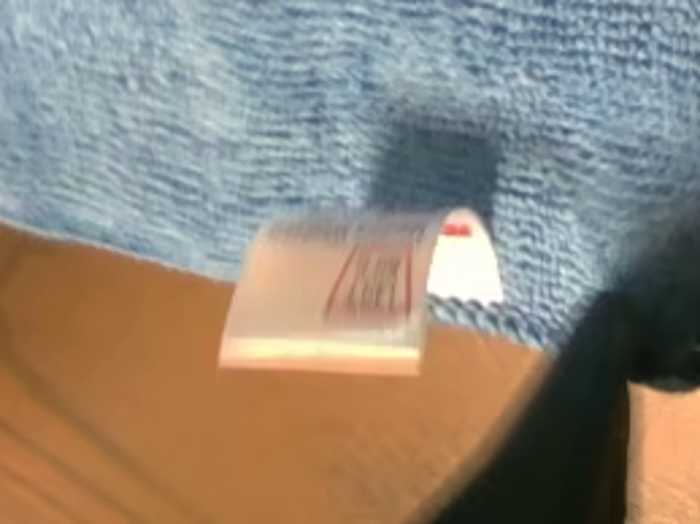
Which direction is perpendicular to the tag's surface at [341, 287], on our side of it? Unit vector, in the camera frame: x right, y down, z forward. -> x=-0.48, y=-0.29, z=-0.83
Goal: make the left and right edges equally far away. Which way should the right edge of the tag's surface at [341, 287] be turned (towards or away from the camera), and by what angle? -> turn it 30 deg away from the camera
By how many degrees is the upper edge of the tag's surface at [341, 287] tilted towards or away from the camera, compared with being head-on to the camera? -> 18 deg away from the camera
